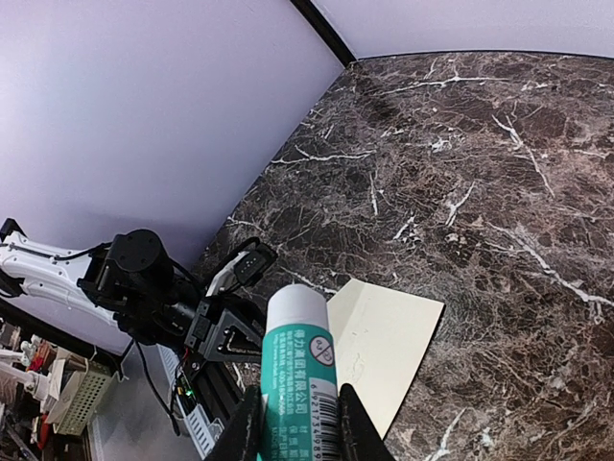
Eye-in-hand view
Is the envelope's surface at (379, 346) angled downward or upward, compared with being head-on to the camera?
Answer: Up.
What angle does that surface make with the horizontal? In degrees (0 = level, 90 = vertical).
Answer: 1°.
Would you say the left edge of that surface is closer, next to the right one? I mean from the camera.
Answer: No.
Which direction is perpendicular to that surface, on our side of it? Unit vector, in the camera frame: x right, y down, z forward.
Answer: x=-0.60, y=-0.52, z=-0.61
